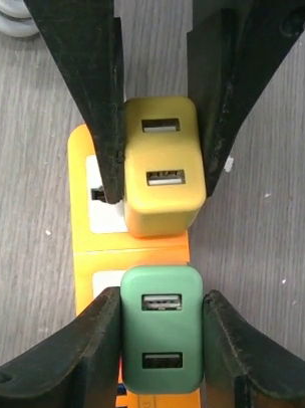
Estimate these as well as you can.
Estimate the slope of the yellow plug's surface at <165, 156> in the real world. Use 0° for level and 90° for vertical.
3 deg
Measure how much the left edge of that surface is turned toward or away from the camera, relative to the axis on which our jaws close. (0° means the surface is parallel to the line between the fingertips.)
toward the camera by 6 deg
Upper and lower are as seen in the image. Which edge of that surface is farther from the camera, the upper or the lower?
the upper edge
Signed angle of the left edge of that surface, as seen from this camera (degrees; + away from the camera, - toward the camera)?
-6
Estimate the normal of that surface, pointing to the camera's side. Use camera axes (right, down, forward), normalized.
x=0.08, y=-0.26, z=-0.96
